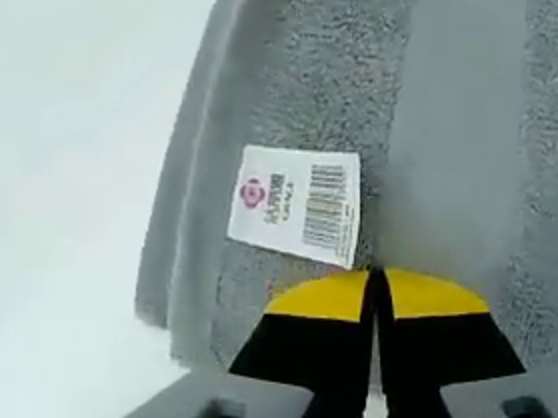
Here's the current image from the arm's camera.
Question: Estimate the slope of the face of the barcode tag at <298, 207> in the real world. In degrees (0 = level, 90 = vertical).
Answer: 14 deg.

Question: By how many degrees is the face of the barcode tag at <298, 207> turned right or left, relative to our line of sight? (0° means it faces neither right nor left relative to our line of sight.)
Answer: 25 deg left.

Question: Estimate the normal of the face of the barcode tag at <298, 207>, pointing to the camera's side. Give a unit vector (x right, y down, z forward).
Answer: x=-0.47, y=-0.01, z=-0.88

